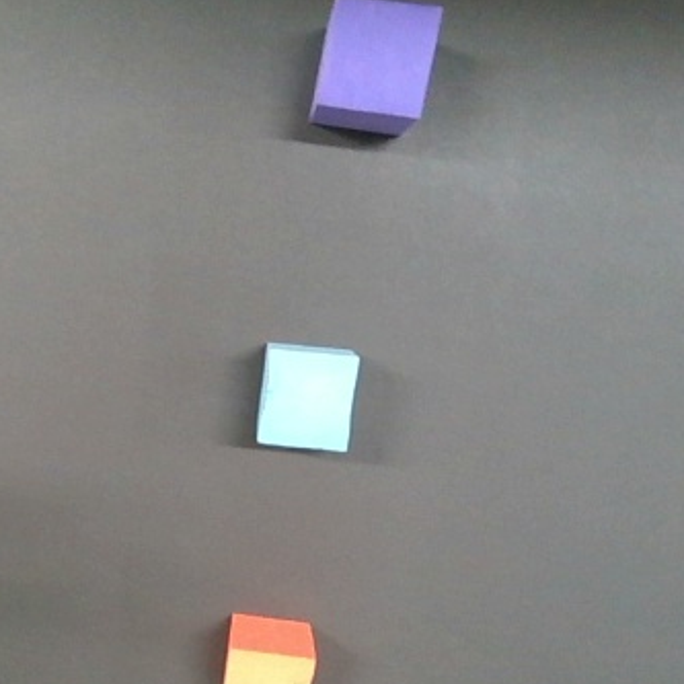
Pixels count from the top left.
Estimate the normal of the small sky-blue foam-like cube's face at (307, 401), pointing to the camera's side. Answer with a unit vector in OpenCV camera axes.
[0.08, 0.04, -1.00]
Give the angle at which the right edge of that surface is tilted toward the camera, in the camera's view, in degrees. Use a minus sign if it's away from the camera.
-3
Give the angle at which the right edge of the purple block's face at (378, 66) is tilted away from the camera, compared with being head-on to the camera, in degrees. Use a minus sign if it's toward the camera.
7
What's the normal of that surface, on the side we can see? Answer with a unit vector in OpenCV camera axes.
[0.09, 0.04, -1.00]
